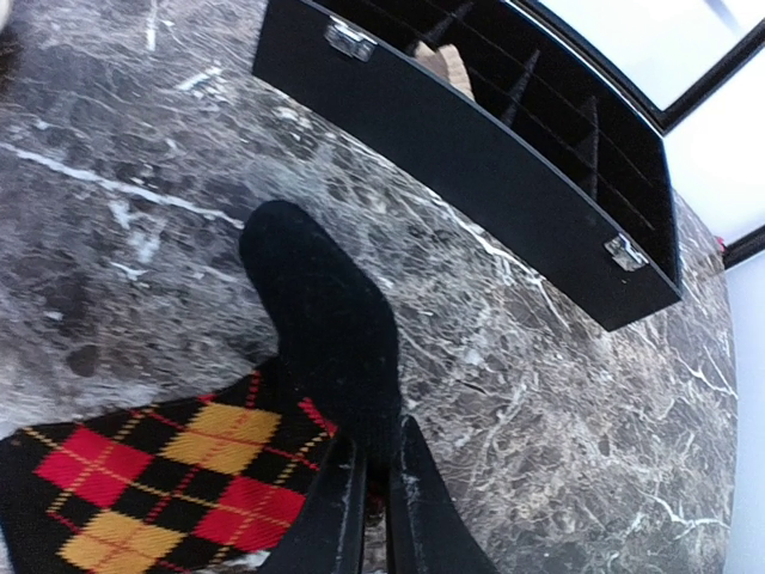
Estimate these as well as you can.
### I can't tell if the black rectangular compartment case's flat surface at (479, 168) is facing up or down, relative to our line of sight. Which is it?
down

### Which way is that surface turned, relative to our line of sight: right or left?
left

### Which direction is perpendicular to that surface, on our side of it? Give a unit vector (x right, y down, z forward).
[-0.42, 0.74, -0.52]

